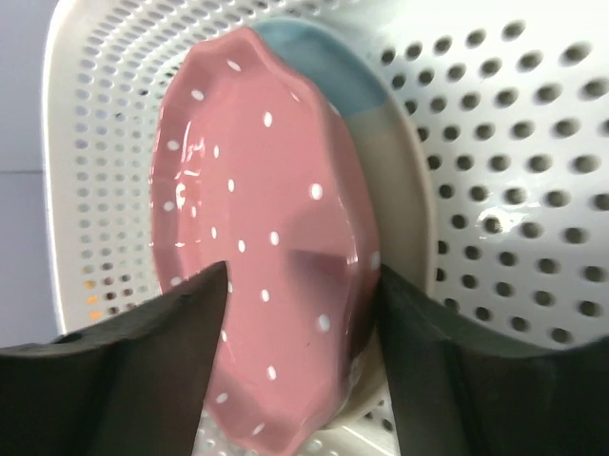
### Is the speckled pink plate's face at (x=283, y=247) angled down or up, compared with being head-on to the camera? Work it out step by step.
Normal (right, down, forward): (-0.80, 0.09, -0.59)
Result: down

